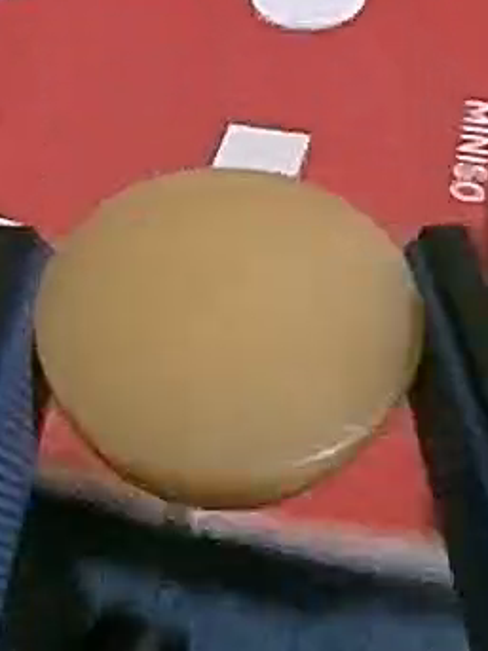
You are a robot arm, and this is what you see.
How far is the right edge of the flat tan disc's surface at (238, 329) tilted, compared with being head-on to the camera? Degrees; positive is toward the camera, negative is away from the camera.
0
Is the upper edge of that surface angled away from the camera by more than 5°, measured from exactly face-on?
Yep.
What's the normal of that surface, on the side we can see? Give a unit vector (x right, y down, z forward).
x=0.01, y=-0.47, z=-0.88
